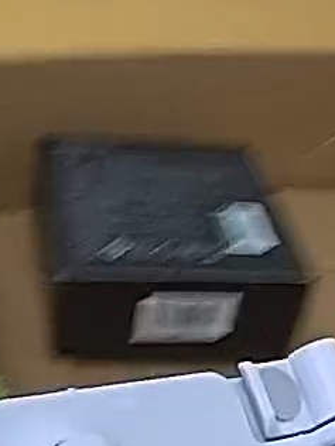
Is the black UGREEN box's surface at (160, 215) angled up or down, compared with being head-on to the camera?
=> up
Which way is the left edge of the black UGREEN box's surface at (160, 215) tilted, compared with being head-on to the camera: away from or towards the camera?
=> towards
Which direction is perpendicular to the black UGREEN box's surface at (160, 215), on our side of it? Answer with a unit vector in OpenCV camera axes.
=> (0.19, -0.80, -0.57)
